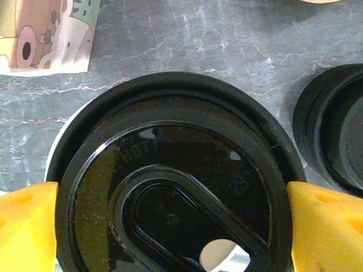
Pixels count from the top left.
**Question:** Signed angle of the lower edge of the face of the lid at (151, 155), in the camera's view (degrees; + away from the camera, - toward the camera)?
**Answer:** 18

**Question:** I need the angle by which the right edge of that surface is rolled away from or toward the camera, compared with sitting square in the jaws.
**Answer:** 0°

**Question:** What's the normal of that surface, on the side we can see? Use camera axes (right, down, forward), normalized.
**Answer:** x=0.02, y=0.25, z=-0.97

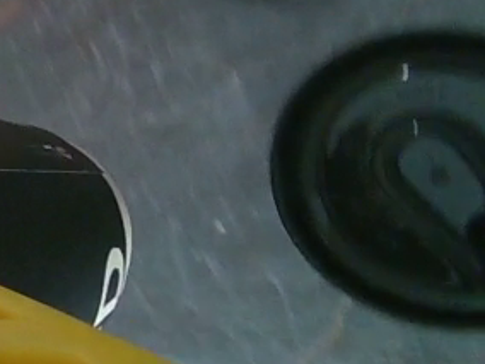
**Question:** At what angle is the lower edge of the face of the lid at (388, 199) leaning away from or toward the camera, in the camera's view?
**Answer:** 6° away

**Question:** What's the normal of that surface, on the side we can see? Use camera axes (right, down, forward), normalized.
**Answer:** x=-0.24, y=0.08, z=-0.97

